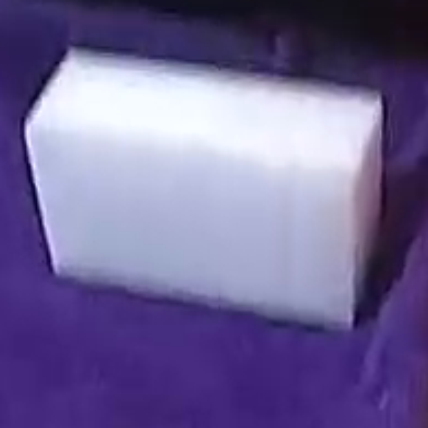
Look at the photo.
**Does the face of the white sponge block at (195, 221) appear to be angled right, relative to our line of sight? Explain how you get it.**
Normal (right, down, forward): x=-0.32, y=0.60, z=-0.73
Result: No.

